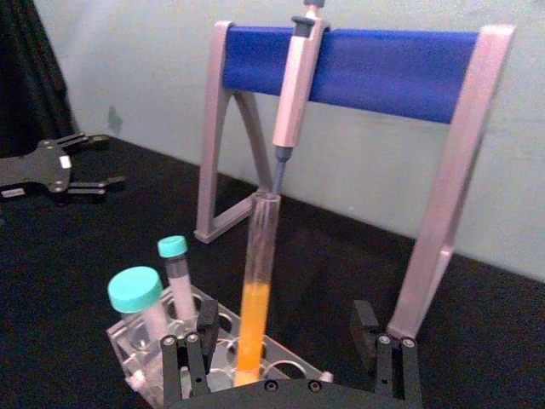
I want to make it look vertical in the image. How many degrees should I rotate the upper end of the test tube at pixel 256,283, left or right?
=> turn it 6° left
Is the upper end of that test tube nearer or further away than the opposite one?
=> nearer
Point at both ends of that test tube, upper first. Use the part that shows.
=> 267,192 and 245,386
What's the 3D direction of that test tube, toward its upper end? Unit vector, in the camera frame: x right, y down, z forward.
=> [0.11, -0.96, -0.25]
